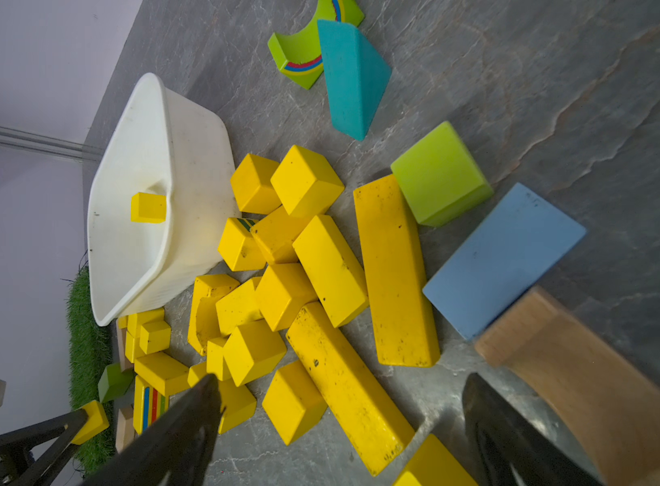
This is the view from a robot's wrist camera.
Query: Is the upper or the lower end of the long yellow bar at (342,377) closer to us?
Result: The lower end
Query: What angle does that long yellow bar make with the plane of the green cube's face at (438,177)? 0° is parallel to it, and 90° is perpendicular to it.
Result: 0 deg
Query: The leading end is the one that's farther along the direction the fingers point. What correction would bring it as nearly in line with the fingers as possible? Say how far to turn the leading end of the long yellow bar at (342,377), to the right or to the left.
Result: Turn it to the right by 42 deg
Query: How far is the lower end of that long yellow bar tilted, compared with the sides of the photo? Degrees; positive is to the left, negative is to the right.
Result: -35
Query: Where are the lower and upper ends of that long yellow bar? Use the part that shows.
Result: (397,457) and (297,312)
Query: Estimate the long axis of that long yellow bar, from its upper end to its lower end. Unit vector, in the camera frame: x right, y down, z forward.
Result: [0.61, 0.64, -0.47]
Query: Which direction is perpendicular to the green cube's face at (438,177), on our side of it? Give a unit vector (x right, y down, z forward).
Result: [-0.62, 0.01, -0.79]
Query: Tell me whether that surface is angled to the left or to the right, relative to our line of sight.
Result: To the left
